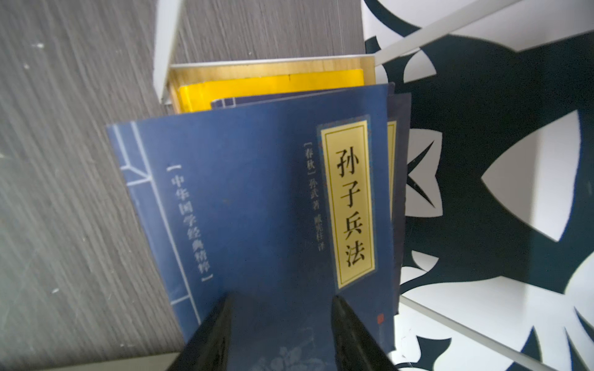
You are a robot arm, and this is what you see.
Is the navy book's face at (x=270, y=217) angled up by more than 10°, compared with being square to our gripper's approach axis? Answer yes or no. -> yes
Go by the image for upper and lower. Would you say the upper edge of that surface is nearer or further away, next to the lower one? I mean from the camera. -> nearer
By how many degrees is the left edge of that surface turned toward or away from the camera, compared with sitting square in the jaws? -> toward the camera by 25°
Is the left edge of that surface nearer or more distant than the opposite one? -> nearer
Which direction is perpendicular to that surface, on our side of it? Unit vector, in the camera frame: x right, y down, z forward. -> (0.49, 0.12, -0.86)
